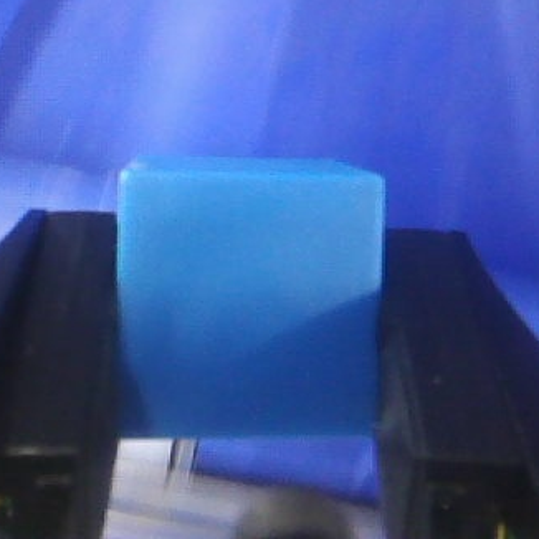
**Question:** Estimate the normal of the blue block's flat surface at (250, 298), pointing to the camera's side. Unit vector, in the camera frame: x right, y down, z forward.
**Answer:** (0.11, 0.27, -0.96)

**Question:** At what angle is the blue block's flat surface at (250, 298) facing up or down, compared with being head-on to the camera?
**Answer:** 18° down

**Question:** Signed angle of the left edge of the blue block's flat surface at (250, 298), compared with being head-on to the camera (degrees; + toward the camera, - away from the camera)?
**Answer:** 5

